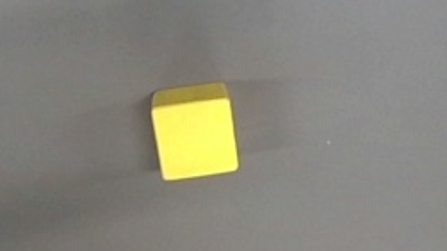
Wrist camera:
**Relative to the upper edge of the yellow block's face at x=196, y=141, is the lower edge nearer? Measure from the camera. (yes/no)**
no

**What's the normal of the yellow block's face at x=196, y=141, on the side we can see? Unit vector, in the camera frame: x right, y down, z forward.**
(0.02, 0.24, -0.97)

